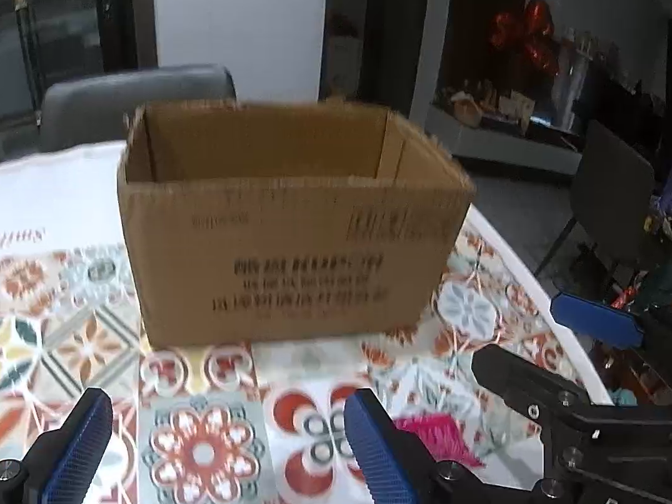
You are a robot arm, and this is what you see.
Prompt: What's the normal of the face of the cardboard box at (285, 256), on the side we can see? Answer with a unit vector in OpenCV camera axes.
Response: x=0.26, y=0.65, z=-0.71

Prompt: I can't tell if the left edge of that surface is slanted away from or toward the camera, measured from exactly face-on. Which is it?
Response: toward the camera

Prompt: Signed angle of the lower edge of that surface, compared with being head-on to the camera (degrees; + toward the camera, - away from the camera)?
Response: -42

